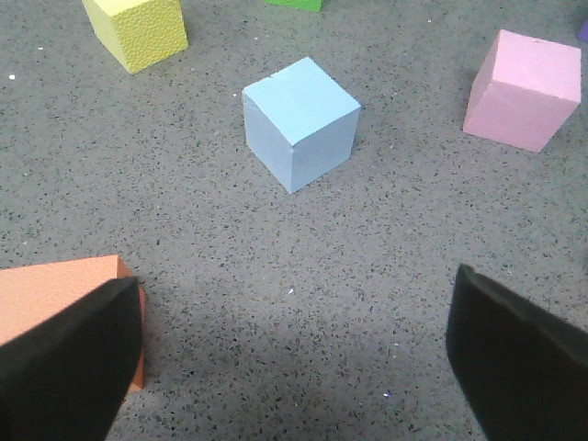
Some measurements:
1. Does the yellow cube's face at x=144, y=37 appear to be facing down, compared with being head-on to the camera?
Yes.
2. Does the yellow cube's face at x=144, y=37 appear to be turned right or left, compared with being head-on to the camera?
Right.
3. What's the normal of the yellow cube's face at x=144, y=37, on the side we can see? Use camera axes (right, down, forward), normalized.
(0.64, 0.69, -0.34)
